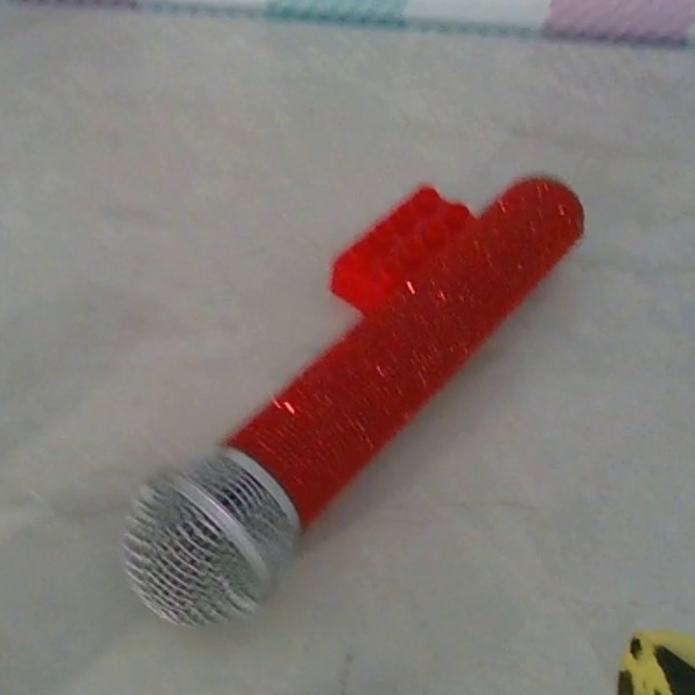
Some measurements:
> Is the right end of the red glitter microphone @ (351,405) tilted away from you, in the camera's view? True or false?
True
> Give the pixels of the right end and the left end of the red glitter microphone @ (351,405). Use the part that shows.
(569,189) and (147,606)
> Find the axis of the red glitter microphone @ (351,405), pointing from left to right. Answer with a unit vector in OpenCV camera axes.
(0.59, -0.55, 0.59)
